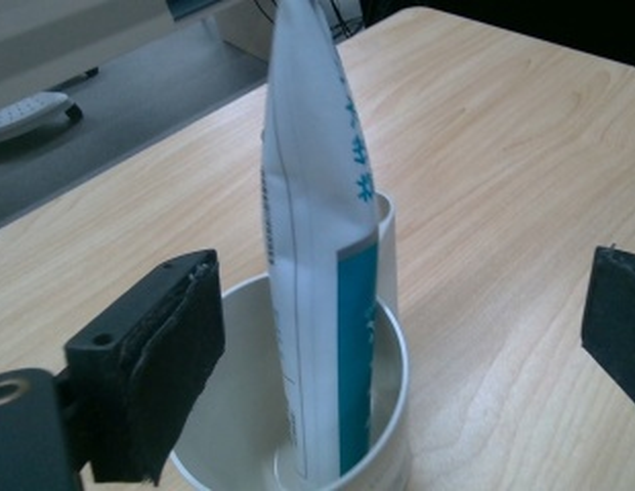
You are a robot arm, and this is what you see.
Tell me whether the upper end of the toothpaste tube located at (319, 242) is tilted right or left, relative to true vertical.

right

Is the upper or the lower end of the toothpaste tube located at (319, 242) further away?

lower

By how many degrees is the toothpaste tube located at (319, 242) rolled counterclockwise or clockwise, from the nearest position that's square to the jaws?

counterclockwise by 3 deg

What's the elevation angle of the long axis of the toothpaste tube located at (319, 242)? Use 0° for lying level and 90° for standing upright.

63 deg

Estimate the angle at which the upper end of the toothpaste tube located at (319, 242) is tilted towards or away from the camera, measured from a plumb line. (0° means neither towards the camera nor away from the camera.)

away by 25 deg

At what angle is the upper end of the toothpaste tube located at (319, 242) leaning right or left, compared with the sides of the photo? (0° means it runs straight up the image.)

left by 5 deg

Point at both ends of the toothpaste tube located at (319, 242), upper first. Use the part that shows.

(299, 0) and (339, 482)

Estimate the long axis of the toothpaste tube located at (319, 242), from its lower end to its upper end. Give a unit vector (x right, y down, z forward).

[-0.08, -0.92, -0.38]

